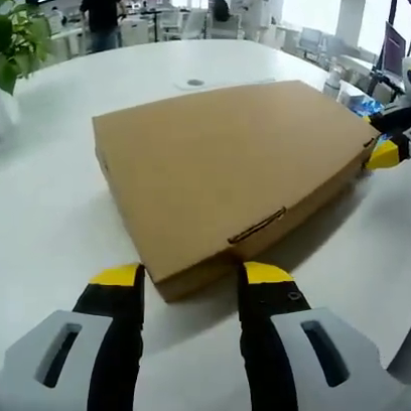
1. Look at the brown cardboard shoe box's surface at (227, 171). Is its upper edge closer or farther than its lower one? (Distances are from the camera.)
Farther.
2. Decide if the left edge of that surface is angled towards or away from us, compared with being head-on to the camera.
Towards us.
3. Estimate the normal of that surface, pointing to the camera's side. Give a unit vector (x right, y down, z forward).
[0.08, -0.57, -0.81]
